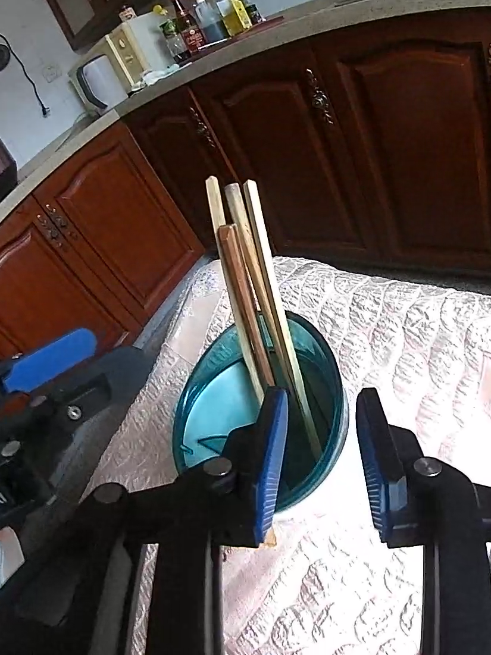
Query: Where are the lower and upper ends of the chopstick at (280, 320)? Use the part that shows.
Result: (319, 458) and (245, 181)
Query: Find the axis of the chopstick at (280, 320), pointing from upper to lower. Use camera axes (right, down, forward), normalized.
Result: (0.27, 0.93, 0.25)
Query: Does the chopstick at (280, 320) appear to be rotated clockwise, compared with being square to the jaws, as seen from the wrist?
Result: Nope
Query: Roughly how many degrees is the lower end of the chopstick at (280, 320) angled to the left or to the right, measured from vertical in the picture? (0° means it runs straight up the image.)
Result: To the right by 15°
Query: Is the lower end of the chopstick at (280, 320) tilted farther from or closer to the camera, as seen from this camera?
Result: Farther from the camera
